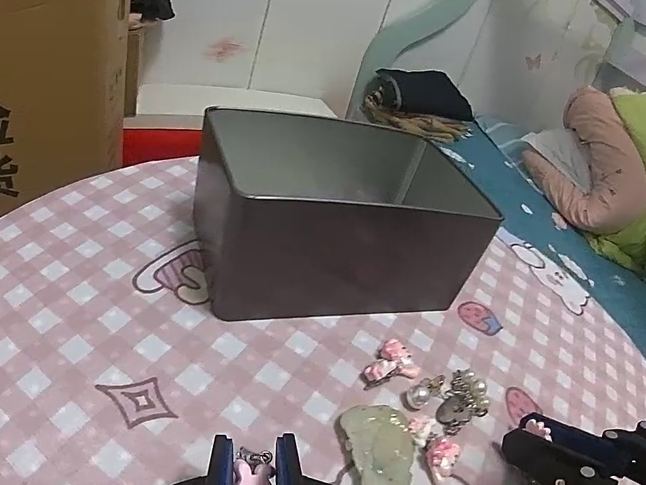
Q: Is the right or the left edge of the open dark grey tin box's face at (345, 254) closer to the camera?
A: Left
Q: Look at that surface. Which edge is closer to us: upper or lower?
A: Upper
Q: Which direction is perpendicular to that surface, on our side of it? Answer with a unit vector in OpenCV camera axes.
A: [0.31, 0.63, -0.71]
